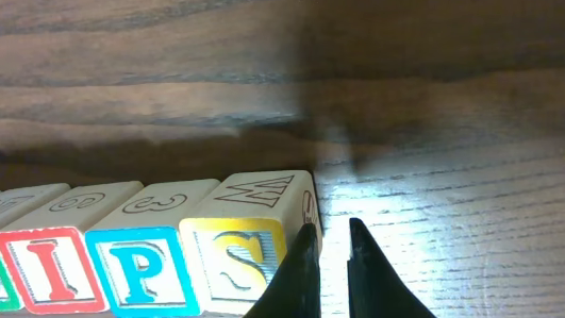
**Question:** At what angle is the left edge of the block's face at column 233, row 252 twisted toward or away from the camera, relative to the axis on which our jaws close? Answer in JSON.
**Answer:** {"direction": "away", "degrees": 9}

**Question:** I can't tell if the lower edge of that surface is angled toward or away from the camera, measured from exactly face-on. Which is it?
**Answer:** Away

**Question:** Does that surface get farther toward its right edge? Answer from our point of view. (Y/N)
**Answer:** N

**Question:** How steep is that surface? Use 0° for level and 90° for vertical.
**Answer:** 3 degrees

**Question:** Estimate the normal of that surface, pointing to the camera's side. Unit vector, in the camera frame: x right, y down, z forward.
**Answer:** (-0.26, 0.31, -0.91)

